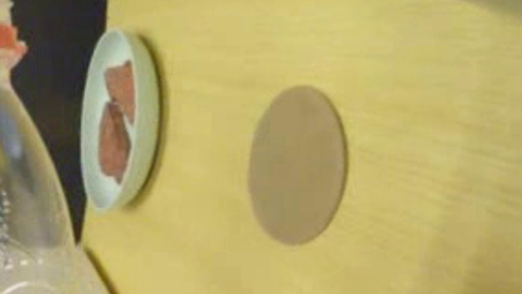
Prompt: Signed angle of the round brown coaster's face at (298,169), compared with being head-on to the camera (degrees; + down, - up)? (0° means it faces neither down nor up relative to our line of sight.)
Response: -1

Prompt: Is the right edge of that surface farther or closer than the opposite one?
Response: Closer

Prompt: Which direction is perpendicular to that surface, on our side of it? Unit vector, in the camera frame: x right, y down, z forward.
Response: [-0.87, -0.02, -0.50]

